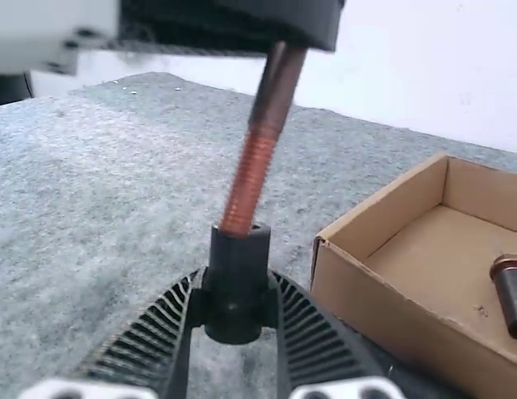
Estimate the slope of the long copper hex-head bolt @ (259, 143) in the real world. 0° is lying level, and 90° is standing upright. 73 deg
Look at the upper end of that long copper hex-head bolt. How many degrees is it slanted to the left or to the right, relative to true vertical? right by 16 deg
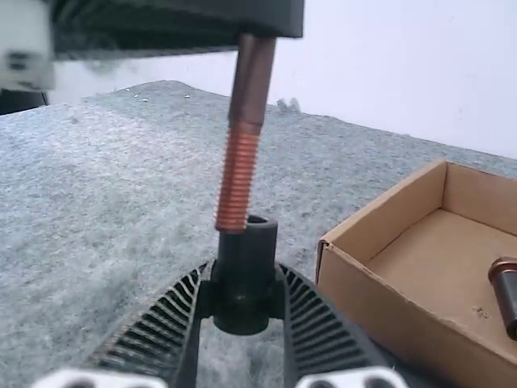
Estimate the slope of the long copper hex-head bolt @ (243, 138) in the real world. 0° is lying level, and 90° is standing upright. 68 deg
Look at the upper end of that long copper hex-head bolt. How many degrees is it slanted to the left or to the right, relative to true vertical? right by 12 deg
